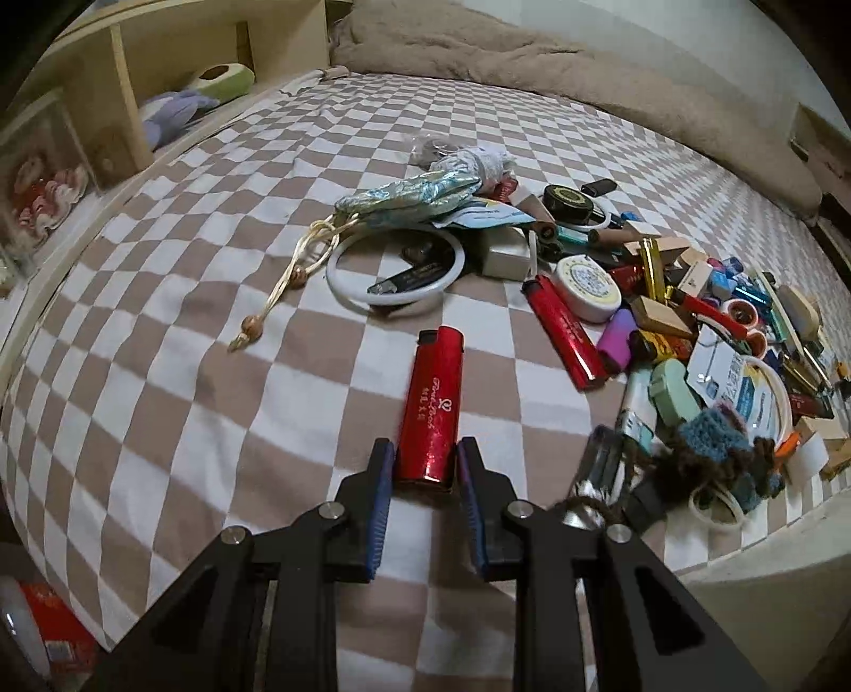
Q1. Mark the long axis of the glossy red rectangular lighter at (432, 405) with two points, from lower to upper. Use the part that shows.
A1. (421, 485) and (443, 325)

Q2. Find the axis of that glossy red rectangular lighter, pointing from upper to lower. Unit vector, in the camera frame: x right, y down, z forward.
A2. [-0.12, 0.72, -0.69]

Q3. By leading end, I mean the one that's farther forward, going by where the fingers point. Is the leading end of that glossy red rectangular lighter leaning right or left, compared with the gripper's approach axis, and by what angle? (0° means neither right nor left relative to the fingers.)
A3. 9 degrees right.

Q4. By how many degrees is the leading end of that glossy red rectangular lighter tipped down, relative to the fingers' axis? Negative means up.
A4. -34

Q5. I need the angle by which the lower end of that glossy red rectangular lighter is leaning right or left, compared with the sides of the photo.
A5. 8 degrees left.

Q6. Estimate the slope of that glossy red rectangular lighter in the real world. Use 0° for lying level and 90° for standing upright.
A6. 8 degrees.

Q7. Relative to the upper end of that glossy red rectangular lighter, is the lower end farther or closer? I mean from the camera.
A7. Closer.

